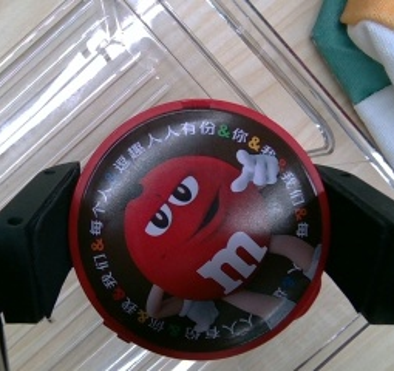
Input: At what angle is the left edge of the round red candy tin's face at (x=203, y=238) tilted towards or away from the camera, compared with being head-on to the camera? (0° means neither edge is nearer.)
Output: towards by 4 degrees
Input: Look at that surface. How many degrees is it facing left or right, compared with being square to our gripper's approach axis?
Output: left by 1 degree
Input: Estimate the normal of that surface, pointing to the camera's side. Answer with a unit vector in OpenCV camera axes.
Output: x=0.06, y=0.00, z=-1.00
